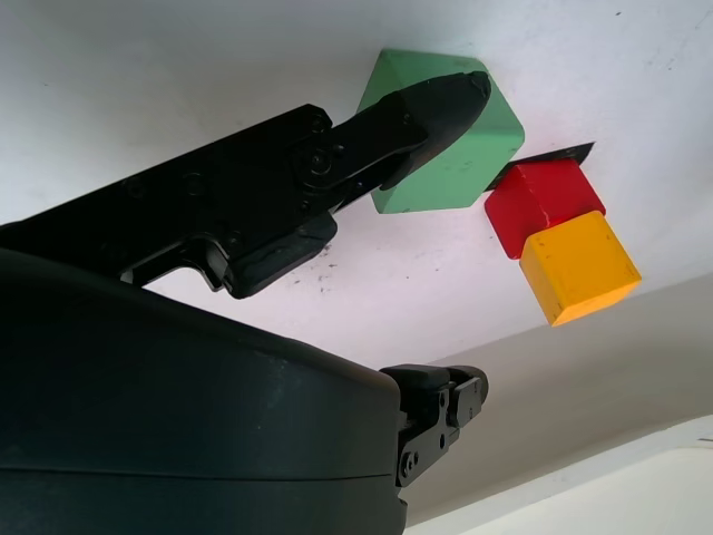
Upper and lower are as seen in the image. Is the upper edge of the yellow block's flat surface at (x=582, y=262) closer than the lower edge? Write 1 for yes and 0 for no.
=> 0
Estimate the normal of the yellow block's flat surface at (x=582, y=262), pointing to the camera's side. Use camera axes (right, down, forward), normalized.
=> [-0.21, -0.35, -0.91]
